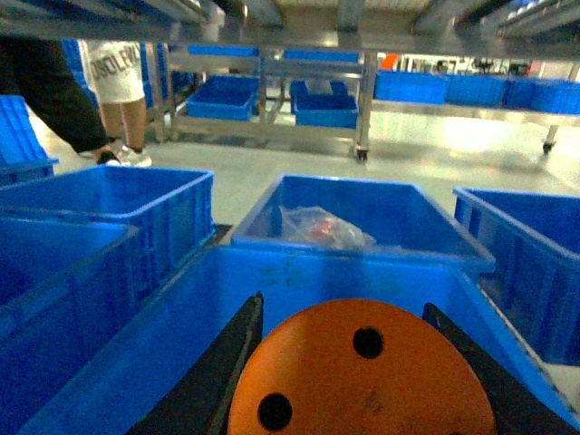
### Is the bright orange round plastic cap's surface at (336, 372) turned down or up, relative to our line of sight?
Up.

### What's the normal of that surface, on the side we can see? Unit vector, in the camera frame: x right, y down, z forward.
(-0.04, -0.59, -0.80)

